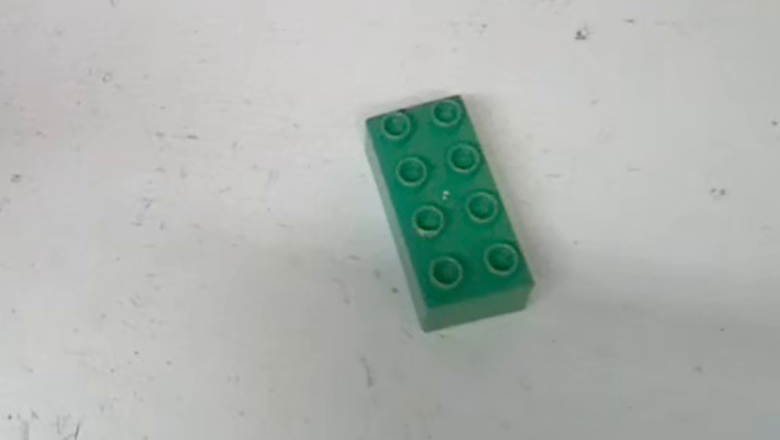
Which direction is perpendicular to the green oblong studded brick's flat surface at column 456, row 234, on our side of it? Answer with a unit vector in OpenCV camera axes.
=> (0.01, -0.42, -0.91)
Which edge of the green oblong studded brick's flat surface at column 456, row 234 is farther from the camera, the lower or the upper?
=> the upper edge
